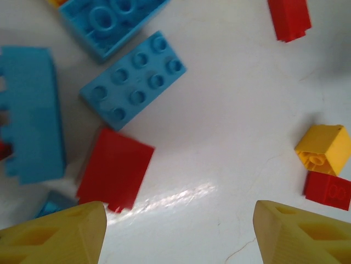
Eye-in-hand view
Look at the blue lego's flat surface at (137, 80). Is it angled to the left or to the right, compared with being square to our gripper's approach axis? Right.
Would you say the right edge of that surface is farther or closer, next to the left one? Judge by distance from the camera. Farther.
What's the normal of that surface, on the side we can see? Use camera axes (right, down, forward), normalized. x=0.41, y=0.05, z=-0.91
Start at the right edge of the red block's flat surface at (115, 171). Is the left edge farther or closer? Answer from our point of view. Closer.
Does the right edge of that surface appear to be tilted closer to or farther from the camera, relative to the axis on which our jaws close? Farther.
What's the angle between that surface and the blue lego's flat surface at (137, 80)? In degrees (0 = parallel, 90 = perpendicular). 0°.
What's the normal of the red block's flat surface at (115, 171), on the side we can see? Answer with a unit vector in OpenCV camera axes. x=0.41, y=0.05, z=-0.91
